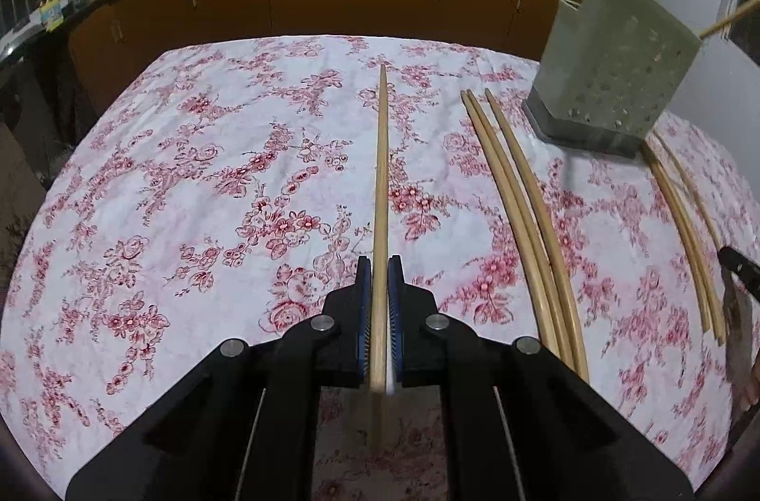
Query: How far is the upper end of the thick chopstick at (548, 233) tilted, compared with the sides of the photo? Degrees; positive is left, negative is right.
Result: 18
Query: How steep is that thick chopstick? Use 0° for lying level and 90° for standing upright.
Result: 1 deg.
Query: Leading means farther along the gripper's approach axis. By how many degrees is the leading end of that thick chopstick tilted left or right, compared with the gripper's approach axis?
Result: 0 deg.
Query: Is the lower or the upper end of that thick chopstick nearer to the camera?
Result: Lower.
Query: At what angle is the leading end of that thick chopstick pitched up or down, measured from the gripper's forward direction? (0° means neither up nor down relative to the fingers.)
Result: Up by 36 deg.
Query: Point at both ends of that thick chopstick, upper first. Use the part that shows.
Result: (486, 89) and (582, 384)
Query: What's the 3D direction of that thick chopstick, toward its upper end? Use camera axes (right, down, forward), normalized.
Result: [0.00, -0.89, 0.46]
